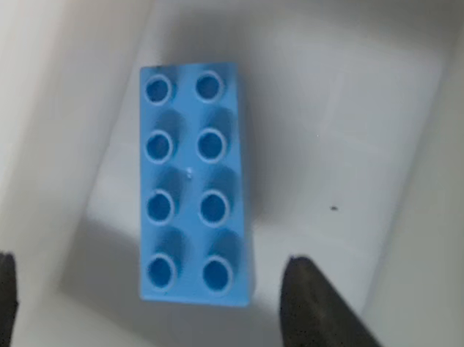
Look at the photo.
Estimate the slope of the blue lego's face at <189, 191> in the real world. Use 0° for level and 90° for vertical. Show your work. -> Normal (right, down, forward): x=-0.01, y=0.20, z=-0.98
Up: x=-0.08, y=0.22, z=-0.97
Result: 4 deg
